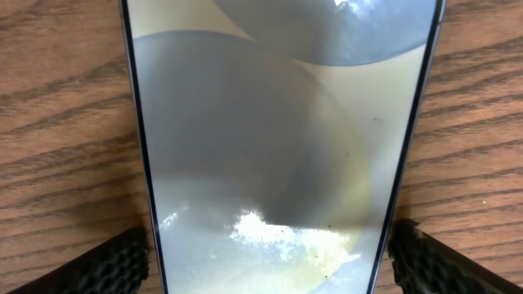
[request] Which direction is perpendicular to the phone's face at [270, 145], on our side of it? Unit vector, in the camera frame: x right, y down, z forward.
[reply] (-0.01, 0.37, -0.93)
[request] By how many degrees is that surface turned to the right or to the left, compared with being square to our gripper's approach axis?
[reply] 0 degrees
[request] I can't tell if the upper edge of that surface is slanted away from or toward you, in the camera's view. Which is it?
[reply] toward
